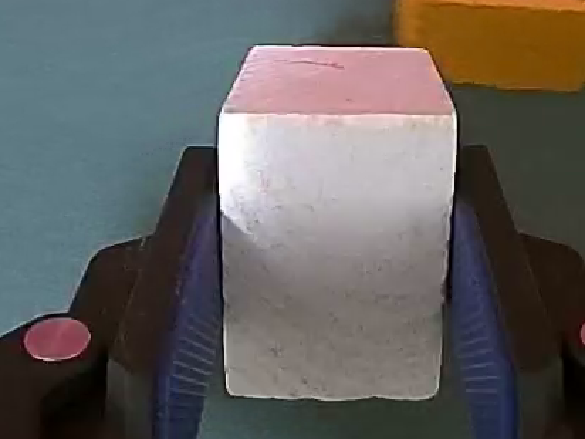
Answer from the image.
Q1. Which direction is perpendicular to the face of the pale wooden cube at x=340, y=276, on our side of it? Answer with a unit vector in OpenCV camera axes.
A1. (-0.08, 0.44, -0.89)

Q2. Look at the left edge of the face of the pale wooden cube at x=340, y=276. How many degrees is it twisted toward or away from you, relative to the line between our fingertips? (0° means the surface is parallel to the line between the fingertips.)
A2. away by 2 degrees

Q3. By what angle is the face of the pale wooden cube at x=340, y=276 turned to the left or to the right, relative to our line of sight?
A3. left by 2 degrees

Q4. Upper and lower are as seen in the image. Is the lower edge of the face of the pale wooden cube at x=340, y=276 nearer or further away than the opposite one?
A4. further away

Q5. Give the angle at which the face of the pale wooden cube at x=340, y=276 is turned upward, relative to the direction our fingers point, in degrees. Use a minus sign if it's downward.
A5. 7

